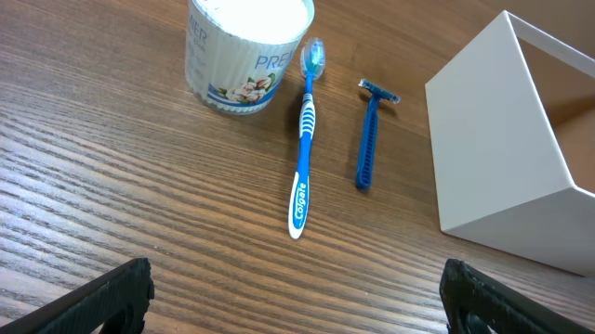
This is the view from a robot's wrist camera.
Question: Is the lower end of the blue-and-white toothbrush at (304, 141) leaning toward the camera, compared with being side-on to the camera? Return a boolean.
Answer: true

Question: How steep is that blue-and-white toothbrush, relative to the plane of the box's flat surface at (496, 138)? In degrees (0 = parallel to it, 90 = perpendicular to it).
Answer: 4 degrees

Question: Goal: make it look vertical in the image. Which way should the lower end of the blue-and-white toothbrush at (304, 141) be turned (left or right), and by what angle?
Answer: turn it right by 5 degrees

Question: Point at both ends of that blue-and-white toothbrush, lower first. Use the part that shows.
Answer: (296, 239) and (314, 38)

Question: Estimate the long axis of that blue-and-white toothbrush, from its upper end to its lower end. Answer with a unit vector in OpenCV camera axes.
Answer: x=-0.09, y=0.87, z=-0.49

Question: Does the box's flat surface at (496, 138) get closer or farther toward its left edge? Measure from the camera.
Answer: farther

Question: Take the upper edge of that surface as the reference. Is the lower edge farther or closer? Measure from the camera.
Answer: closer

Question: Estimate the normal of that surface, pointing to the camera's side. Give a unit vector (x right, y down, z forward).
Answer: x=-0.93, y=-0.30, z=-0.23

